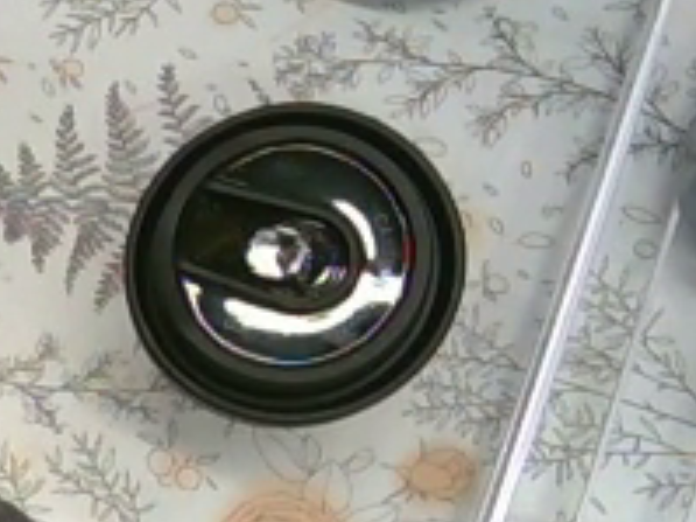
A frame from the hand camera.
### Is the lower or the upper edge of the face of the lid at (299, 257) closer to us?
Lower.

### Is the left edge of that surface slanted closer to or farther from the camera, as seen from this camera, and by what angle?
Closer by 2°.

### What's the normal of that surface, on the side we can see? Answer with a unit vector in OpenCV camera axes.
(0.07, -0.19, -0.98)

